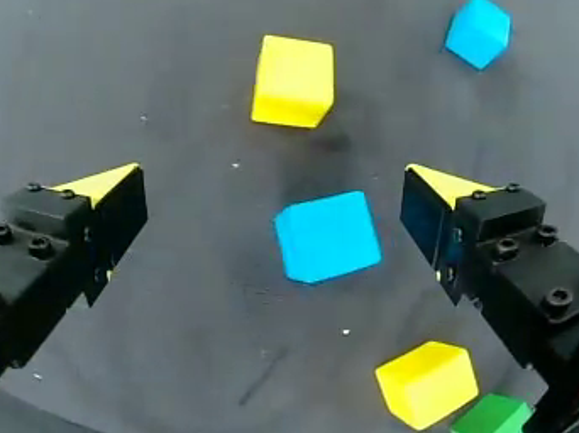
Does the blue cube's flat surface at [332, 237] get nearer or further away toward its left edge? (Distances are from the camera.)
Nearer.
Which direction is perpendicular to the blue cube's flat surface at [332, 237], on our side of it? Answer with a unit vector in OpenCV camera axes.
(0.15, -0.11, -0.98)
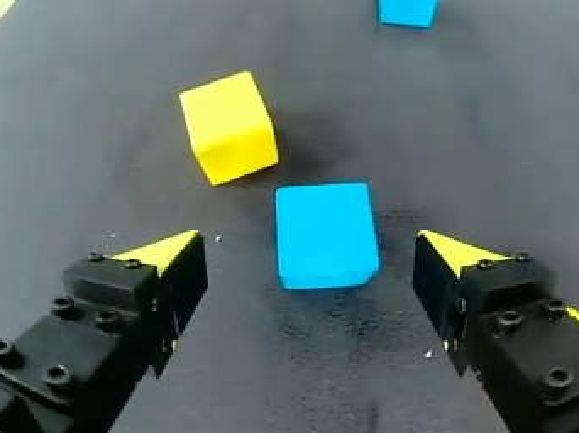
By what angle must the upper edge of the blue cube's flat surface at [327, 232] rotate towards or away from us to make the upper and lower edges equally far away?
Turn it towards us by 18 degrees.
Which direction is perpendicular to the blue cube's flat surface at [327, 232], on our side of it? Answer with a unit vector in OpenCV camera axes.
(-0.09, -0.35, -0.93)
